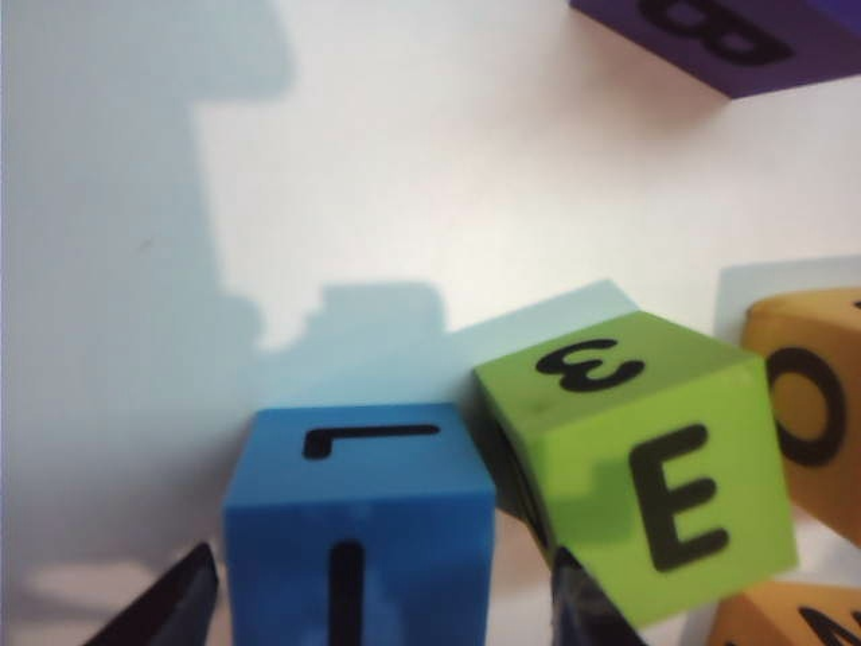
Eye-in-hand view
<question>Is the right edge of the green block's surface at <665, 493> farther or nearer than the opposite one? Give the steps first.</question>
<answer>Normal (right, down, forward): [0.15, 0.23, -0.96]
Result: Farther.</answer>
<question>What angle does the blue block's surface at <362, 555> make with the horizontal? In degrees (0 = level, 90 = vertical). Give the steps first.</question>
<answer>Normal (right, down, forward): [0.14, 0.22, -0.97]
Up: [0.14, 0.24, -0.96]
Result: 1 deg.</answer>
